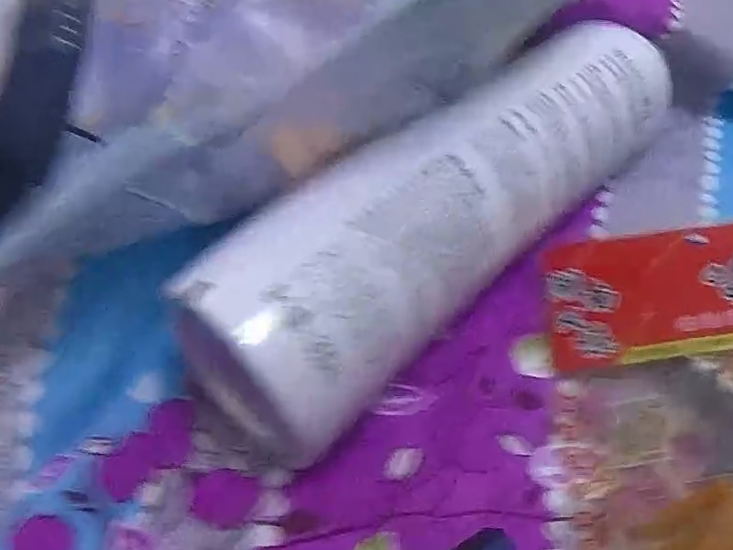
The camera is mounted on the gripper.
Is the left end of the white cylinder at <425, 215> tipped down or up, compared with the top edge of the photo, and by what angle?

39 deg down

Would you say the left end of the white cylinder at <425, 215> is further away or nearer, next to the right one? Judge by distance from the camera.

Nearer

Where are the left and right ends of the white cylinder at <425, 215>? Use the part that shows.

<216, 406> and <660, 53>

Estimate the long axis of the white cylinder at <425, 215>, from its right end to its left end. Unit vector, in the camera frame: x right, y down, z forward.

(-0.69, 0.56, -0.46)

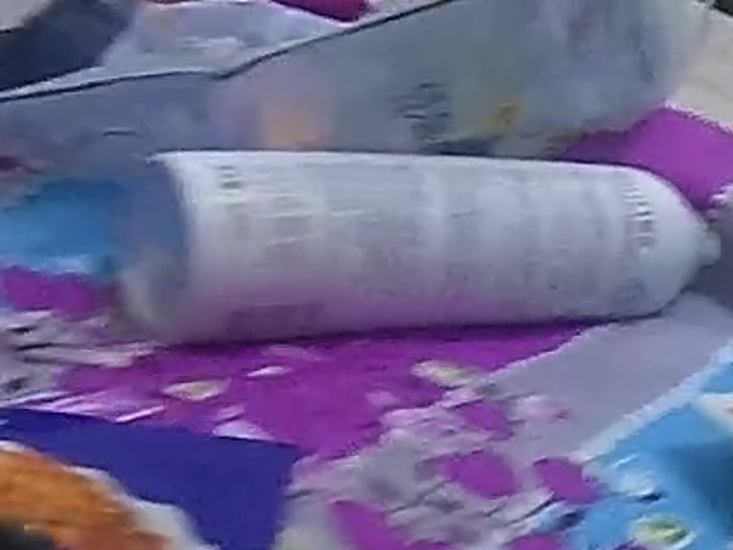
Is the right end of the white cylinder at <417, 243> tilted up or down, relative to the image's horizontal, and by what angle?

1 deg up

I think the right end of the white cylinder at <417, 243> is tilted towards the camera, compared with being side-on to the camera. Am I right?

Nope

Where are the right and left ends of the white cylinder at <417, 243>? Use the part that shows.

<714, 246> and <122, 259>

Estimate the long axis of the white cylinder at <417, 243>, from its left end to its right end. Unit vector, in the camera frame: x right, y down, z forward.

(0.84, -0.03, 0.54)

